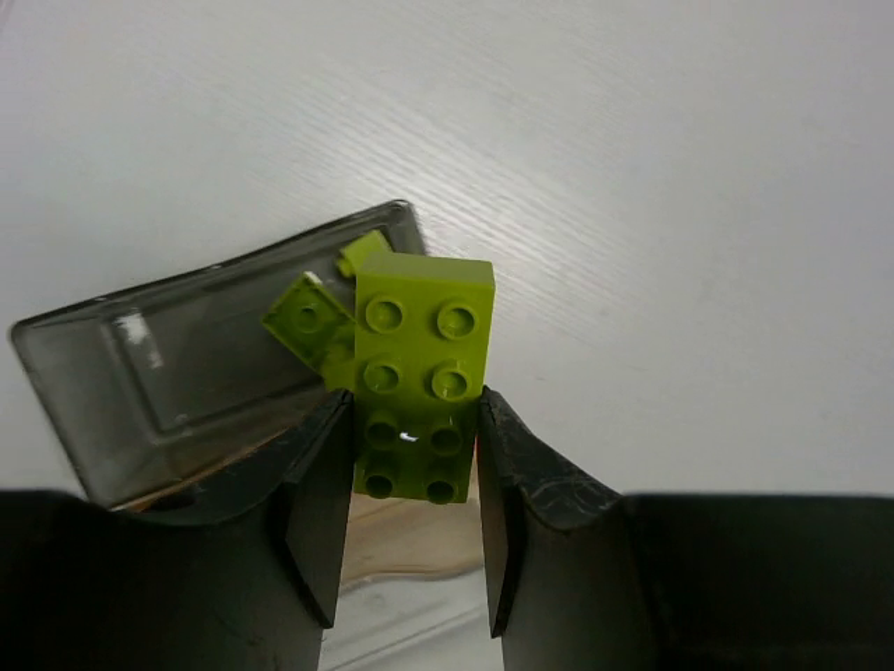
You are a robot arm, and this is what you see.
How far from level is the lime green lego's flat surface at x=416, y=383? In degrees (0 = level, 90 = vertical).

19 deg

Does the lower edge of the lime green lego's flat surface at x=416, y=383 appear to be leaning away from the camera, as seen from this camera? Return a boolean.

True

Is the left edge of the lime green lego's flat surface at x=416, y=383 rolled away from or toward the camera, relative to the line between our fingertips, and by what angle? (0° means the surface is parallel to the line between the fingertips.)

3 deg away from the camera

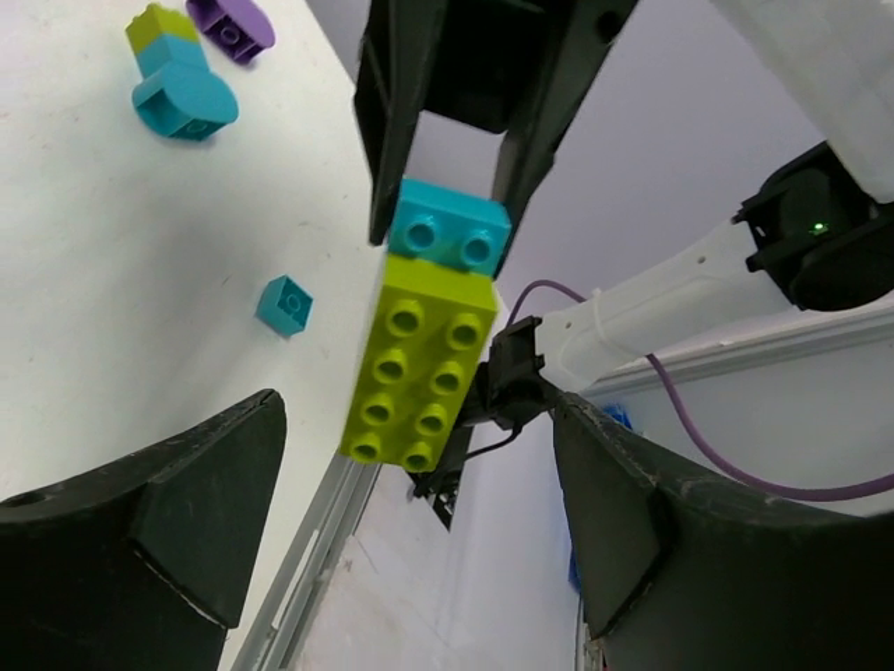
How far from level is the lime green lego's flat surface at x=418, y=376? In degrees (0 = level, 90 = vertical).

74 deg

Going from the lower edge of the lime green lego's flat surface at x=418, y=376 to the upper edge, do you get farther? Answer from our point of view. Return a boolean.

False

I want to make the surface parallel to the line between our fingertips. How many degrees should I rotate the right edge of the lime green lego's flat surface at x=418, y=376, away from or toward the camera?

Turn it 1 deg toward the camera

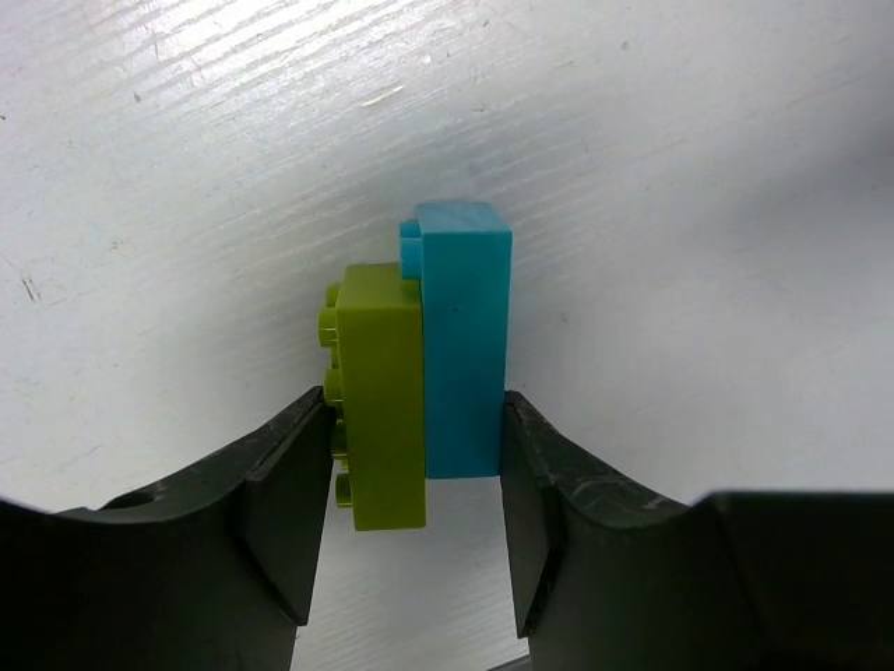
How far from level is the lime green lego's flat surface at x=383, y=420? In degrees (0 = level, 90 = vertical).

1 deg

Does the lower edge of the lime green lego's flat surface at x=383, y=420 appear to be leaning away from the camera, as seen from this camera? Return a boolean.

True

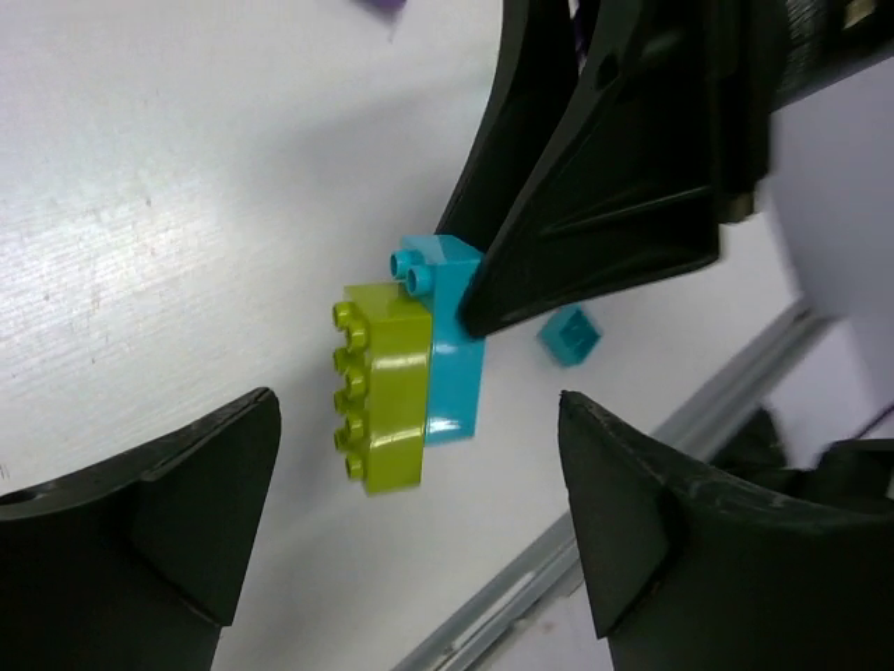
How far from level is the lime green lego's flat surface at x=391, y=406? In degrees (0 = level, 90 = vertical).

27 deg

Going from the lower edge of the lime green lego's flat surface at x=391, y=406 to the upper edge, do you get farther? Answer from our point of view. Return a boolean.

False

